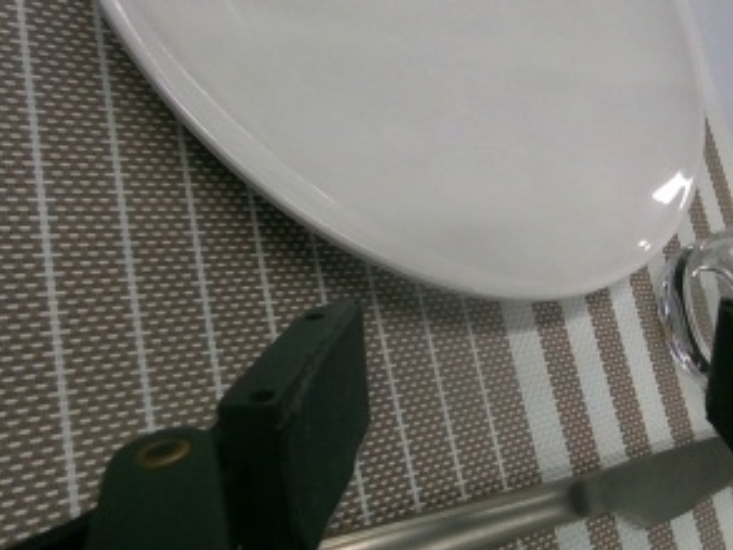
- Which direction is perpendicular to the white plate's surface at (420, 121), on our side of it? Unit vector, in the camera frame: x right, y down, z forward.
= [0.34, -0.31, -0.89]
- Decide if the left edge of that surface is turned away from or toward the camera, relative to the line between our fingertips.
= toward
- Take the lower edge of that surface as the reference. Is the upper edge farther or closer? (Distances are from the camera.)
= farther
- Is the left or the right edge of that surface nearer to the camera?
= left
